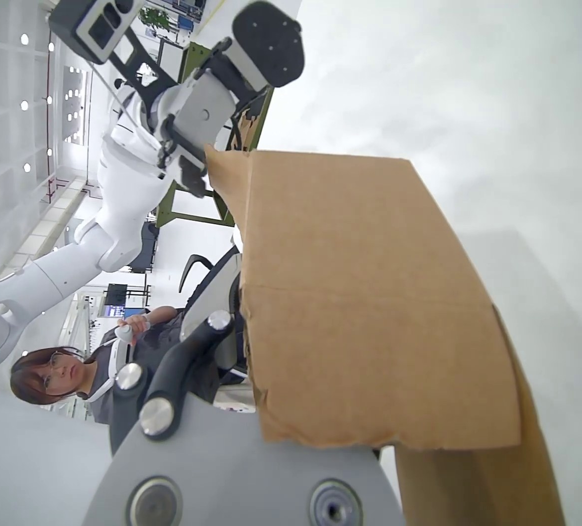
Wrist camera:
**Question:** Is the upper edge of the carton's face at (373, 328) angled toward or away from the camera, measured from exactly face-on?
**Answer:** away

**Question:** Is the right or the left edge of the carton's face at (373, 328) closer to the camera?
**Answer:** left

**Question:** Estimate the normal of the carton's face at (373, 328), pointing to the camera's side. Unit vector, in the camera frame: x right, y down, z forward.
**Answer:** x=0.11, y=-0.54, z=-0.84

